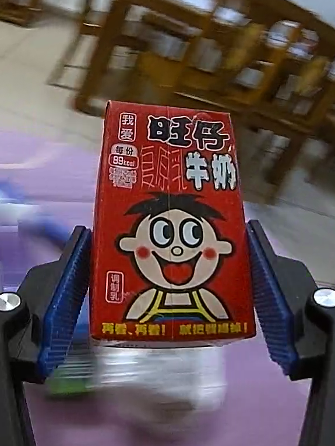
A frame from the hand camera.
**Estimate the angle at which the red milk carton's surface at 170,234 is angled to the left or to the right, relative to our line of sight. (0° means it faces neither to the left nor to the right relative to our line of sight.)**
right by 9°

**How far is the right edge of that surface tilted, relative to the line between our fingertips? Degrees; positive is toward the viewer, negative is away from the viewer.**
-7

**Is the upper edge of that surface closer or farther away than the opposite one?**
farther away

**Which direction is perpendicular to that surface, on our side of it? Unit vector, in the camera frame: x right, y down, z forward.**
[0.14, -0.30, -0.94]

